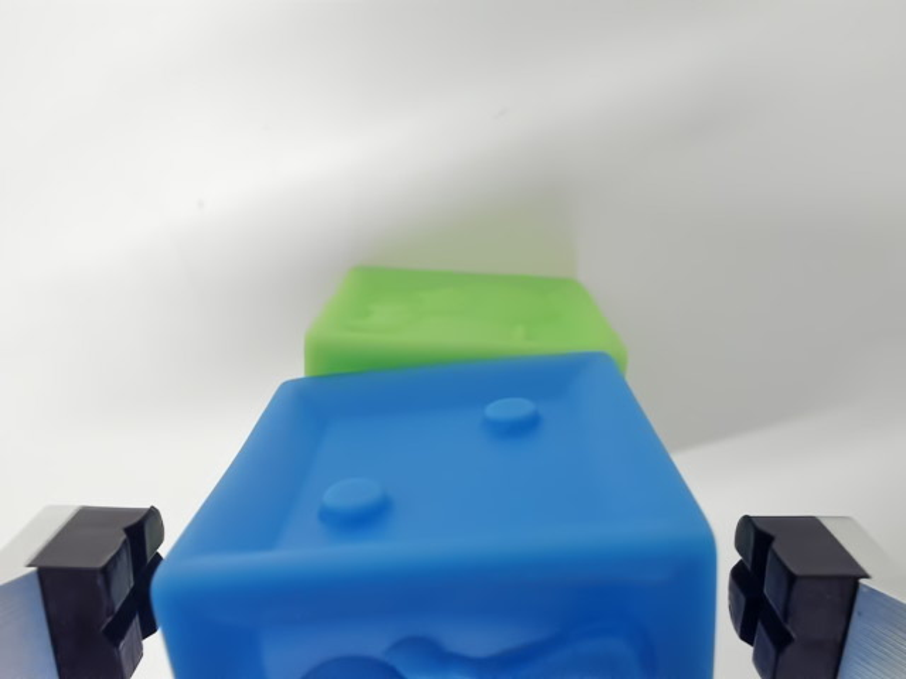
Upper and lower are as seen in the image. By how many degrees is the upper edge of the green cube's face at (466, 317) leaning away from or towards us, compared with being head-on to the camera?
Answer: 75 degrees away
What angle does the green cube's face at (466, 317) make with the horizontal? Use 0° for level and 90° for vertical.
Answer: 90 degrees
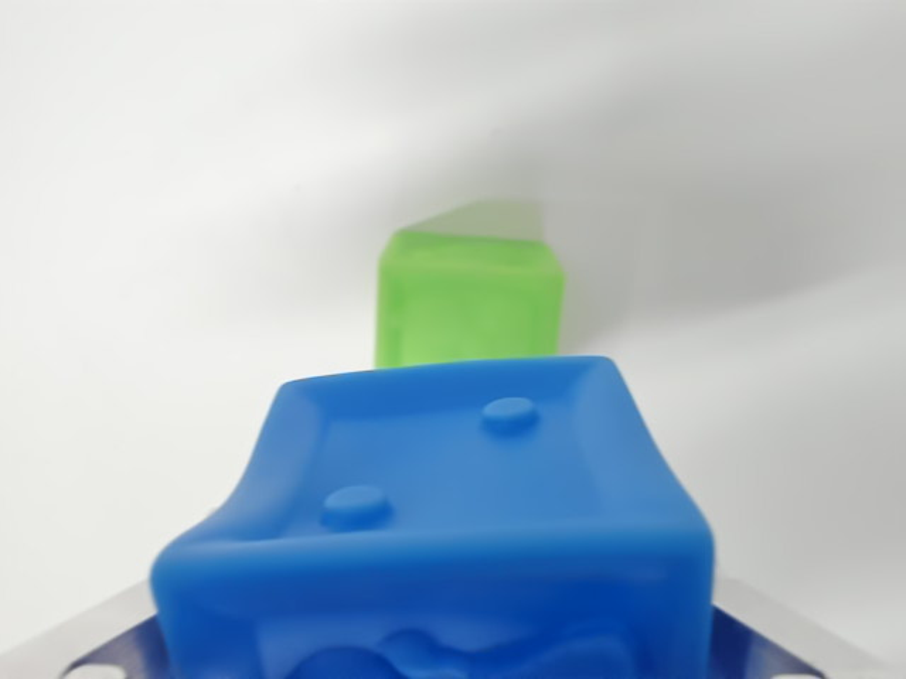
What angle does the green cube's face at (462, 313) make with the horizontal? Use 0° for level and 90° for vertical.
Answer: 6 degrees
